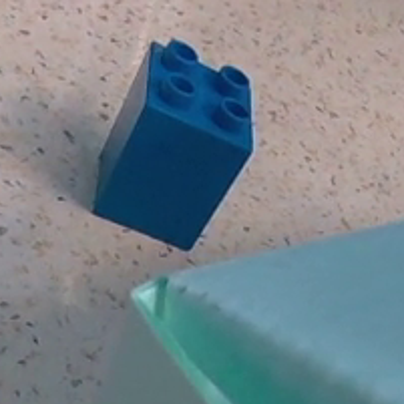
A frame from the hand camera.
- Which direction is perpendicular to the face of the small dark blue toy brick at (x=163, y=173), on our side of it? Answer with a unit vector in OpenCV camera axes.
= x=-0.01, y=0.61, z=-0.79
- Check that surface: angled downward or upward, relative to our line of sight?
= Downward
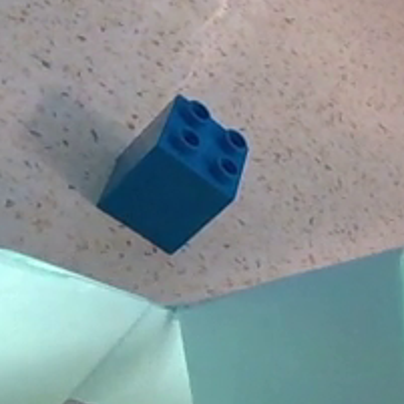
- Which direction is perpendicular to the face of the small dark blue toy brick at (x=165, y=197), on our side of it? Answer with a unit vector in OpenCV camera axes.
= x=-0.20, y=0.62, z=-0.76
